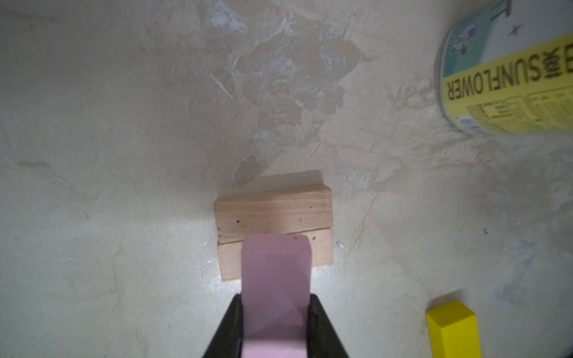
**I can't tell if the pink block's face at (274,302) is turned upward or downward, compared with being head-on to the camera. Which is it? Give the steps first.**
Normal (right, down, forward): [0.03, 0.09, -1.00]
Result: Down.

